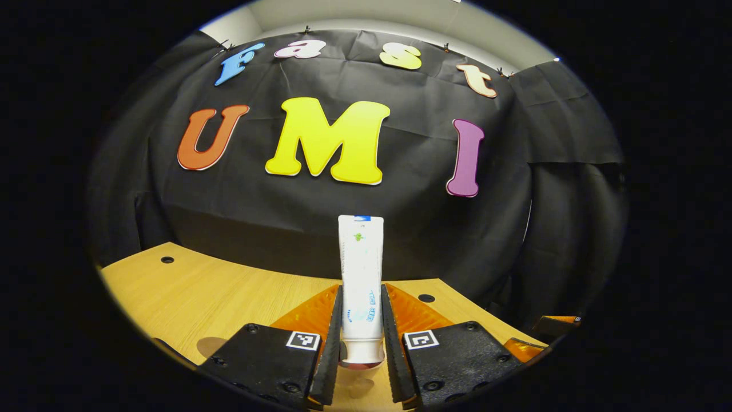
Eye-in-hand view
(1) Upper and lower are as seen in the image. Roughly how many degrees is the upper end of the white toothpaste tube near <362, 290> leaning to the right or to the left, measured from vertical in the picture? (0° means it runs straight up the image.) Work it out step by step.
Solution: Ends: upper <362, 215>; lower <362, 363>
Result: 0 deg
